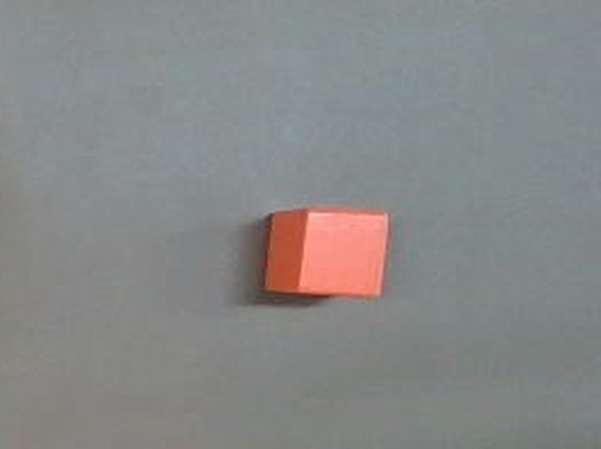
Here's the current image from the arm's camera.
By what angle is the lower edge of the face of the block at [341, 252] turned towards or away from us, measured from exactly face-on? Towards us by 5 deg
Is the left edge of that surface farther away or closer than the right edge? Closer
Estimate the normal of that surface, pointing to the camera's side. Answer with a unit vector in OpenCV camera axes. [0.39, -0.12, -0.91]
